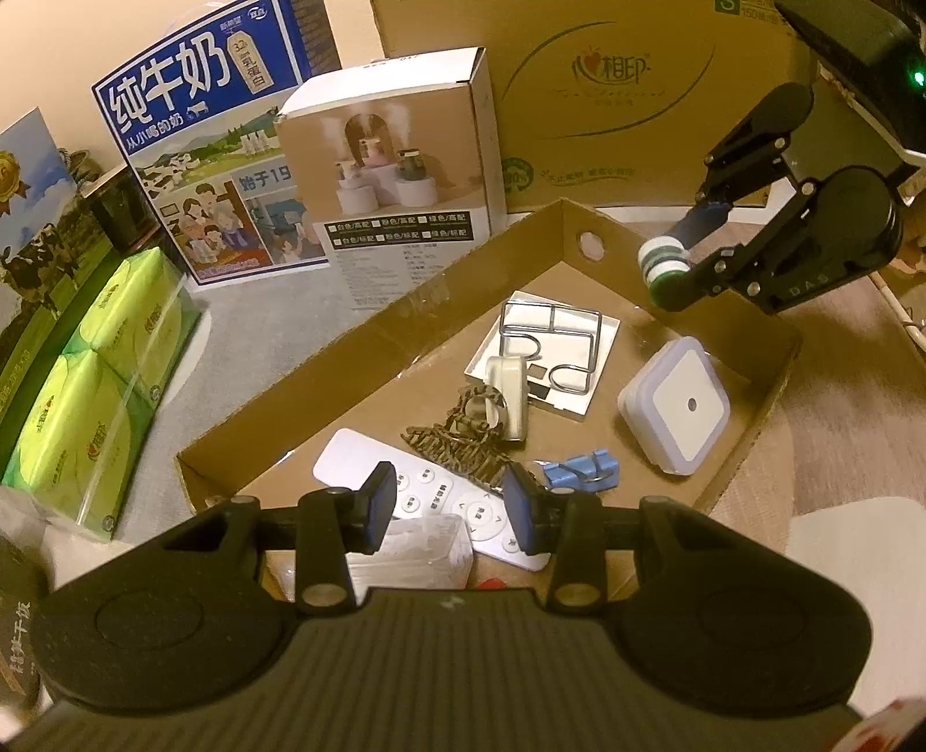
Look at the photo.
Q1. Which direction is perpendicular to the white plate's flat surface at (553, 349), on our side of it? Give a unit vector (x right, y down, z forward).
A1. [-0.15, -0.57, -0.81]

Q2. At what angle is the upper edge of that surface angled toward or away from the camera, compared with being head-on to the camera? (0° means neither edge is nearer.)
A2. 38° away.

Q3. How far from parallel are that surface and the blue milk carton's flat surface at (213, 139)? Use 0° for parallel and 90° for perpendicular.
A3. 88°.

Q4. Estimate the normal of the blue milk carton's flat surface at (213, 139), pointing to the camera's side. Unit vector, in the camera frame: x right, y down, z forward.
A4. [-0.02, 0.80, -0.60]

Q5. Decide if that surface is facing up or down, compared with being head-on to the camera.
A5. Down.

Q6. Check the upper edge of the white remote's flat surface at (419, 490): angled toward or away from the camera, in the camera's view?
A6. Away.

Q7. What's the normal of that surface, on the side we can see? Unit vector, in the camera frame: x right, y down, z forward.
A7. [-0.03, -0.61, -0.79]

